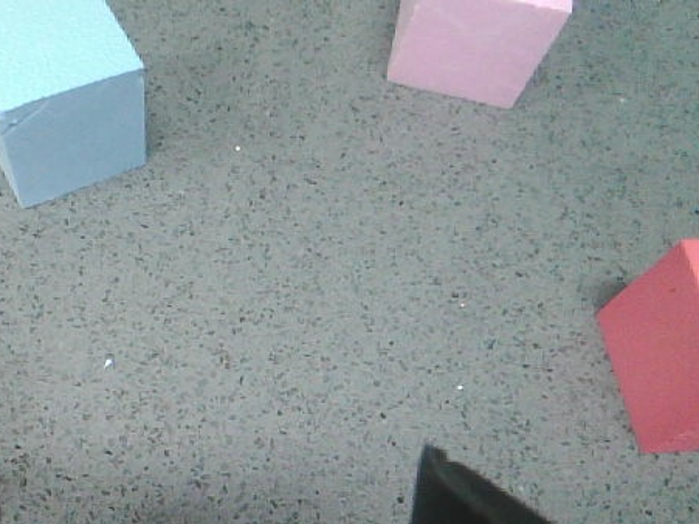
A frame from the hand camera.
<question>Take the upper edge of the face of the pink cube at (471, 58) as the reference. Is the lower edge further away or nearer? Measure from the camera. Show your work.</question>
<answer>Normal (right, down, forward): x=-0.17, y=0.83, z=-0.53
Result: further away</answer>
